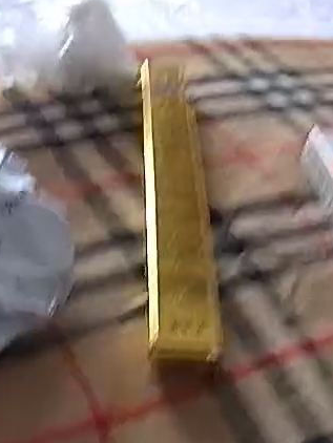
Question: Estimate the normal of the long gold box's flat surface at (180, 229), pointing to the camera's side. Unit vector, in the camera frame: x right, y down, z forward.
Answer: [0.10, -0.76, -0.64]

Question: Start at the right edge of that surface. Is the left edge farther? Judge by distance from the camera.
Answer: No

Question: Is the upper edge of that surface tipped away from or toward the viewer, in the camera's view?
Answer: Away

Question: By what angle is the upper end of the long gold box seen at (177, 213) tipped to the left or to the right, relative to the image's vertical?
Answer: 5 degrees left

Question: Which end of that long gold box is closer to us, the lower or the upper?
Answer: Lower

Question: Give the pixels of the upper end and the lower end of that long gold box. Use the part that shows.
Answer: (159, 58) and (188, 370)

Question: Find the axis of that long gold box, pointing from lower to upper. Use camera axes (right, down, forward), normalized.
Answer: [-0.03, -0.65, 0.76]

